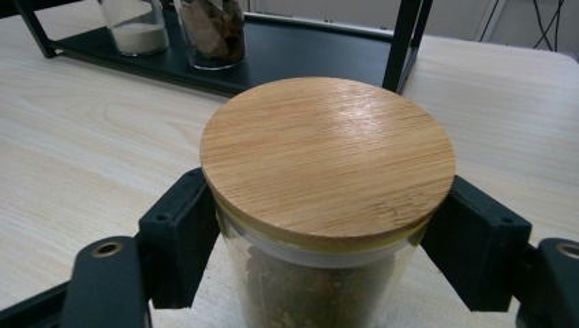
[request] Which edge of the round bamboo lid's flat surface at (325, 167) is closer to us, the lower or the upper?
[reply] lower
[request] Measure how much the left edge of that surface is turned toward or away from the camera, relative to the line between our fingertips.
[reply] 0 degrees
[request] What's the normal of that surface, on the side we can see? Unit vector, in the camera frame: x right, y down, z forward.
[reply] [0.01, -0.72, -0.69]
